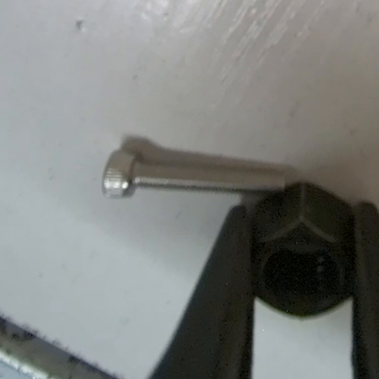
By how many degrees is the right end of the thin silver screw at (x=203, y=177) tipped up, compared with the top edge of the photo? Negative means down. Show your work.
Ends: right (x=296, y=180); left (x=103, y=173)
Result: -2
